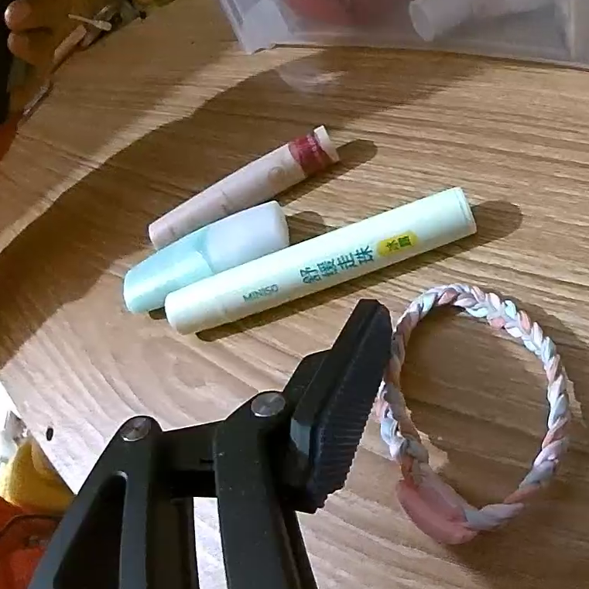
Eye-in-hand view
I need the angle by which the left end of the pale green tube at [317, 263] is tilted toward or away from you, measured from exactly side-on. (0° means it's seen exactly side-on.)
Away by 16°
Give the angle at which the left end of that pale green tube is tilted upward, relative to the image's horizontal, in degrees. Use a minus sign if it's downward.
-21
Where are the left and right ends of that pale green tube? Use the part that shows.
[168, 319] and [470, 206]
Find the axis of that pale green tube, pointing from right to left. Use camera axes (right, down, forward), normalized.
(-0.89, 0.33, 0.32)
